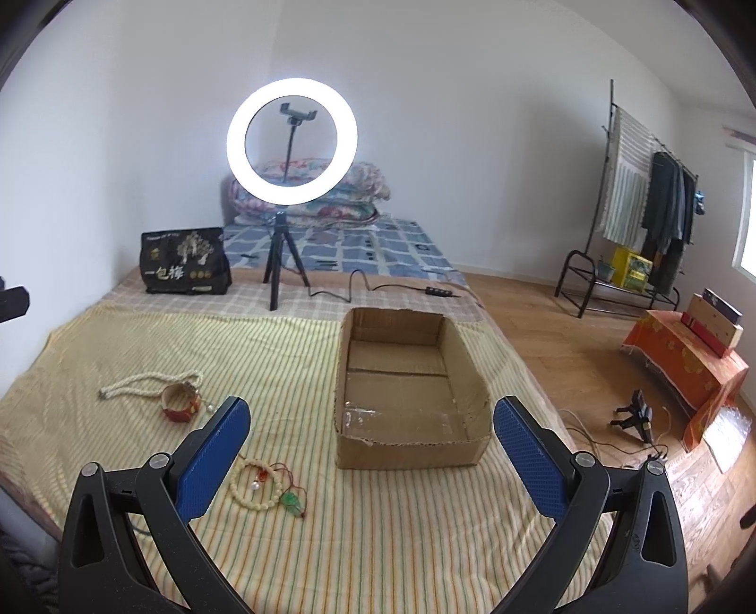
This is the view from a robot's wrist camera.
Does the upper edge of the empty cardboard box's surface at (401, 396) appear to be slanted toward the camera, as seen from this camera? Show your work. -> Normal (right, down, forward): (0.11, -0.89, -0.45)
Result: no
